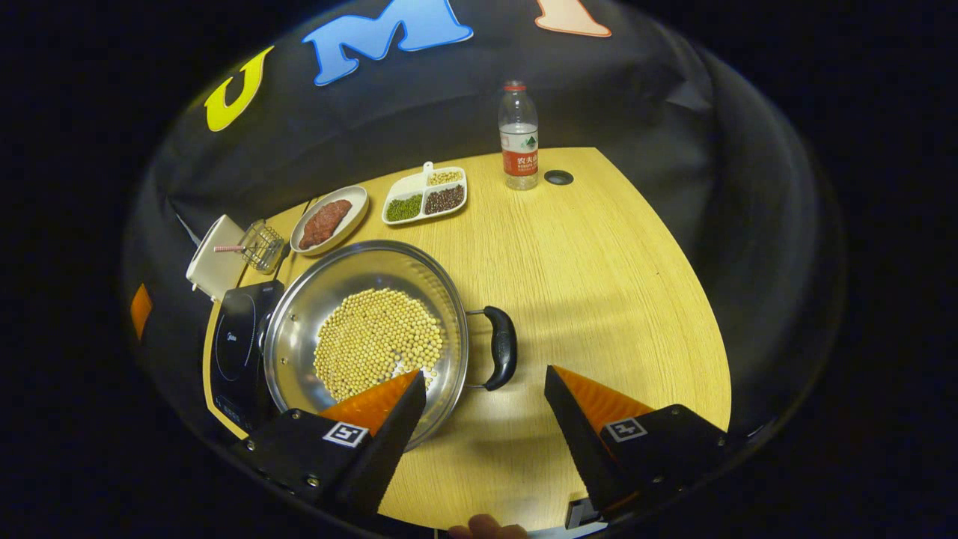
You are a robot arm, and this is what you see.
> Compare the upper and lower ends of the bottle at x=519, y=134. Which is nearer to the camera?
The upper end
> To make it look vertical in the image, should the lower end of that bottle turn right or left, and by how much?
Turn it 4 degrees left
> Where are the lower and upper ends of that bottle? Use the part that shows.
x=522, y=189 and x=514, y=80
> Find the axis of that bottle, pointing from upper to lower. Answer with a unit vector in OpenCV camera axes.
x=0.12, y=0.66, z=0.74
